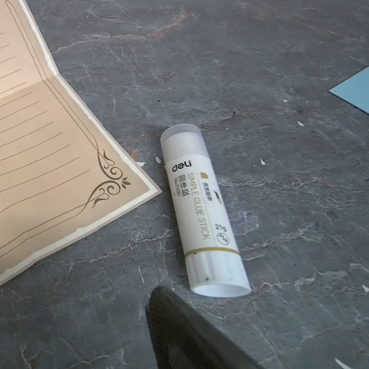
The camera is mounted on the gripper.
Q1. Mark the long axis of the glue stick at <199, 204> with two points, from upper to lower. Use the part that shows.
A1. <180, 124> and <221, 296>

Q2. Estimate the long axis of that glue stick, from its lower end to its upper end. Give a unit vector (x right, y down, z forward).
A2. x=-0.15, y=-0.86, z=0.50

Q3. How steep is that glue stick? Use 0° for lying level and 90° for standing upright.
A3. 1°.

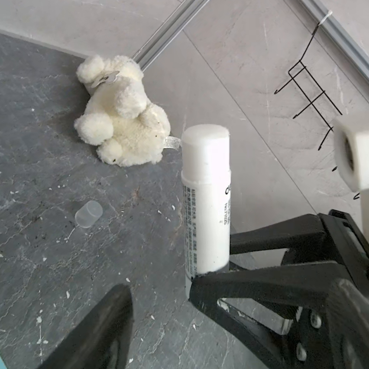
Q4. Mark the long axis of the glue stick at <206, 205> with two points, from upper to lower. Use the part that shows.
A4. <204, 124> and <208, 295>

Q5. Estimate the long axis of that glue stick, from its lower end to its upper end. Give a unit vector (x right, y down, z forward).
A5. x=-0.05, y=-0.90, z=-0.43

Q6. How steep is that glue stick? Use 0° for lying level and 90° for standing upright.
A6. 42°.

